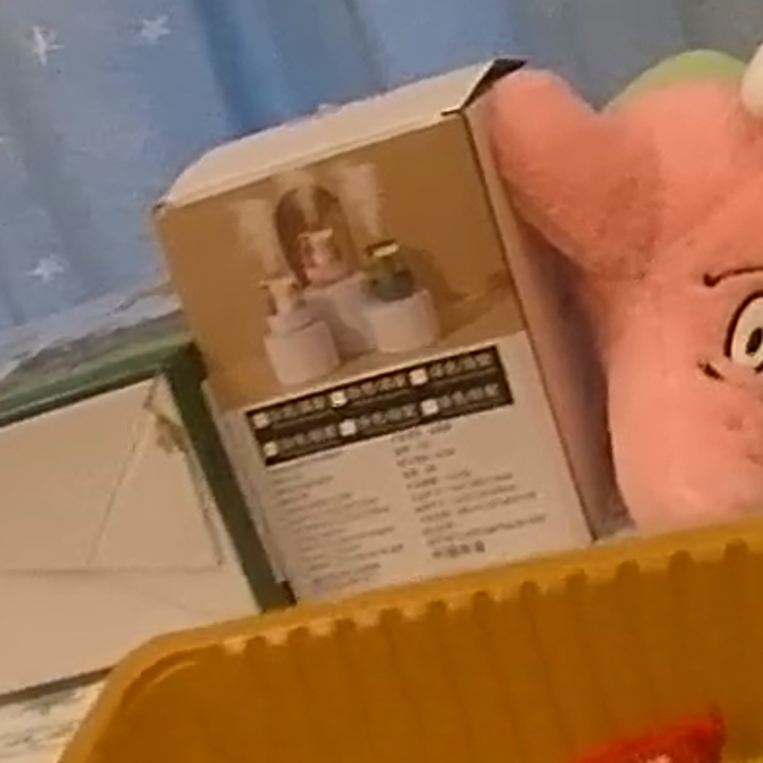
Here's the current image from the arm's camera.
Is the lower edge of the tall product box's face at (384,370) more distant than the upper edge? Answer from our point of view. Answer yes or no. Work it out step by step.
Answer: Normal (right, down, forward): [-0.26, 0.34, -0.90]
Result: Yes.
